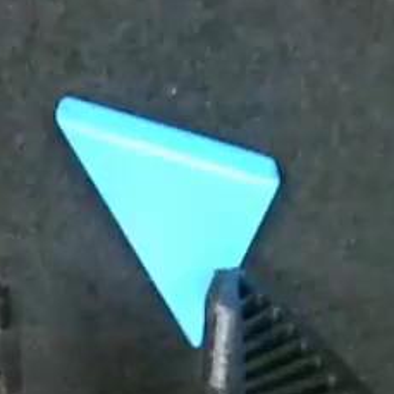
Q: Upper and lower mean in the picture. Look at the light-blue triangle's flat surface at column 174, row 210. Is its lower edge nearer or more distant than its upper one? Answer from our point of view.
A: more distant
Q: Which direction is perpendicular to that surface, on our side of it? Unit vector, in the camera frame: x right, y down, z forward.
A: x=0.02, y=0.50, z=-0.87
